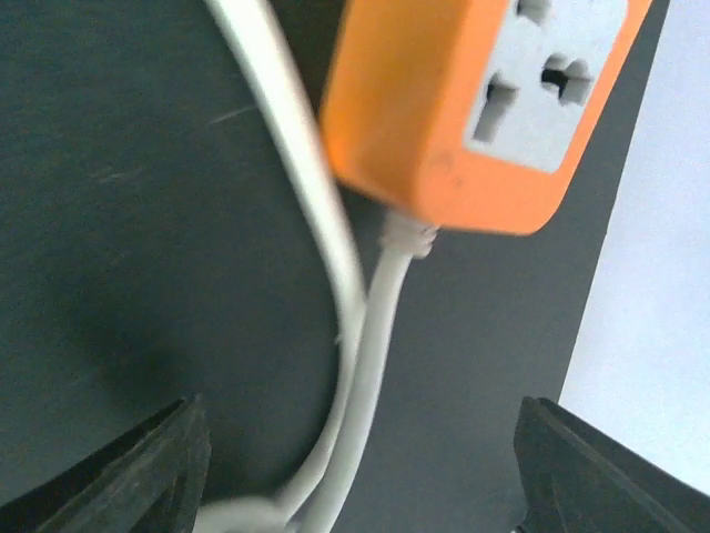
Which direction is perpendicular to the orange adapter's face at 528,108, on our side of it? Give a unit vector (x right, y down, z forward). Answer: (0.50, 0.47, -0.73)
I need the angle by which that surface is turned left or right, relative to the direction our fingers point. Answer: 31° right.
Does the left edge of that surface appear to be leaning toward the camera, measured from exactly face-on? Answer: Yes.
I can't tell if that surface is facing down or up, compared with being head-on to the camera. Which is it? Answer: Down.
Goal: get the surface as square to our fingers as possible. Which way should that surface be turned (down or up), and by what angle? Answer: Turn it 8° up.
